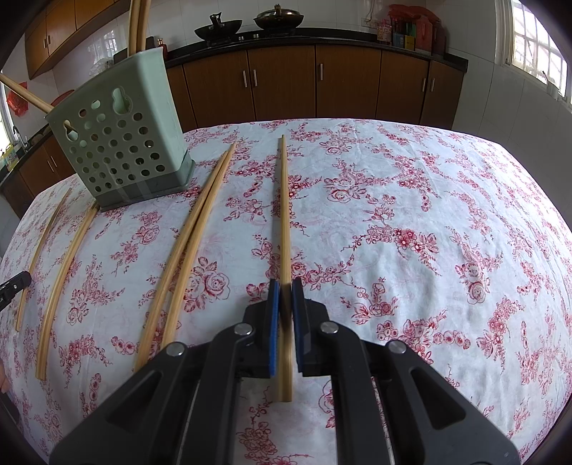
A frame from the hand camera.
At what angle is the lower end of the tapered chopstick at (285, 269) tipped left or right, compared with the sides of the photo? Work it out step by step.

Ends: lower (285, 401); upper (284, 135)
Result: 0 deg

